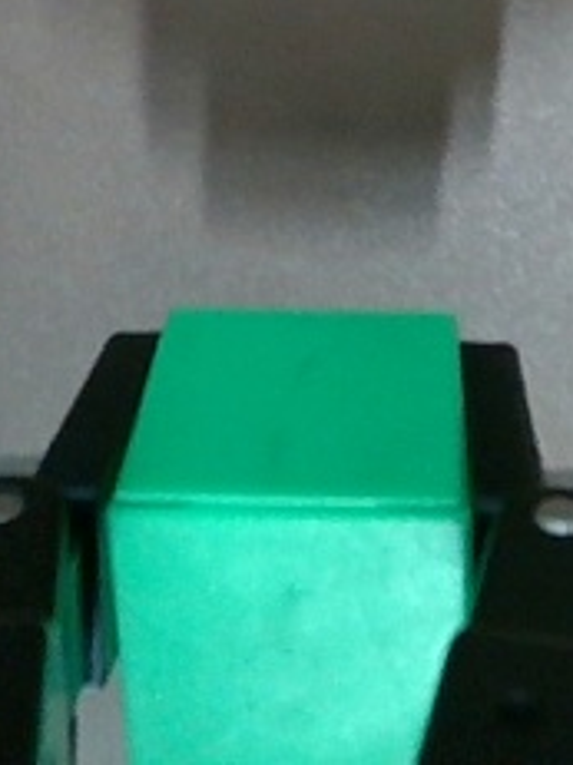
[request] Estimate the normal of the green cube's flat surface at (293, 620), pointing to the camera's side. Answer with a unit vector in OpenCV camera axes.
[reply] x=-0.06, y=0.52, z=-0.85
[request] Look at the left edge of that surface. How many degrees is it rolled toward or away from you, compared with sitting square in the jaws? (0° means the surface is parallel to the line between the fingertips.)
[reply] 0°
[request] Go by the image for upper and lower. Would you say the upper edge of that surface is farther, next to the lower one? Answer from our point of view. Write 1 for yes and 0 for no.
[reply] 0
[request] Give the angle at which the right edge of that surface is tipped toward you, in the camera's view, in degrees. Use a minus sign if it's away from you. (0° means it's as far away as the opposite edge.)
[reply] 4
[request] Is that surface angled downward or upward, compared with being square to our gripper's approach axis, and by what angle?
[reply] downward by 9°
